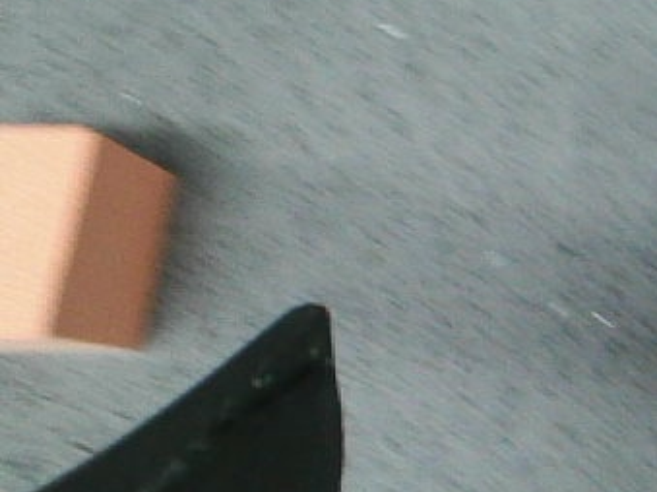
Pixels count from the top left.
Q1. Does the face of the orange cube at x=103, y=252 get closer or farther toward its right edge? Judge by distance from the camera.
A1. farther

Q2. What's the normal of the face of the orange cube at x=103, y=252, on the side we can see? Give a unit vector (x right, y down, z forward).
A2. (0.97, 0.08, -0.24)

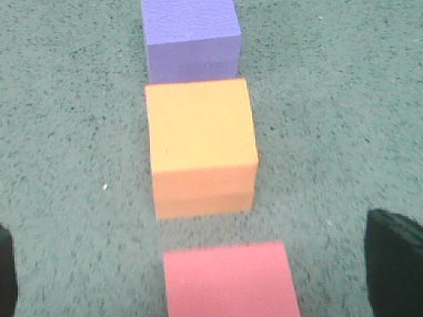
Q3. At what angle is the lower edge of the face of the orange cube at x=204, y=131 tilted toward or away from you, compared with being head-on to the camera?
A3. 33° toward

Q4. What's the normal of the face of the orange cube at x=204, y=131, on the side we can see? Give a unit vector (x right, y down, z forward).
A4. (0.03, -0.50, -0.87)

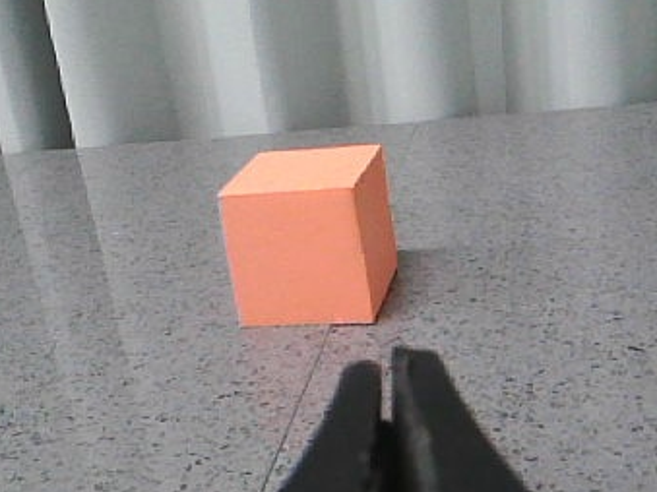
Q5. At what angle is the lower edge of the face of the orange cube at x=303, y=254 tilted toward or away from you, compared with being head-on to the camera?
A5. 25° away

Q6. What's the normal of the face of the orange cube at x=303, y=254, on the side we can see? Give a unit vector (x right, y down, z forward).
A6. (-0.22, 0.39, -0.89)

